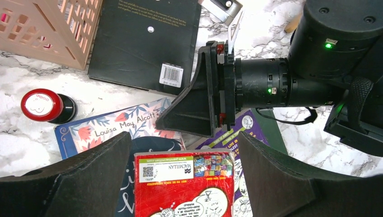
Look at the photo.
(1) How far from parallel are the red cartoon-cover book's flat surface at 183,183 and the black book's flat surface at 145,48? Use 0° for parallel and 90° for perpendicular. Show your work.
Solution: Normal (right, down, forward): [0.23, -0.04, -0.97]
Other normal: [0.32, -0.09, -0.94]
Result: 6 degrees
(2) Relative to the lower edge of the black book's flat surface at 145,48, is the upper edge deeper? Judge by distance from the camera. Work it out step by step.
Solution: Normal (right, down, forward): [0.32, -0.09, -0.94]
Result: Yes
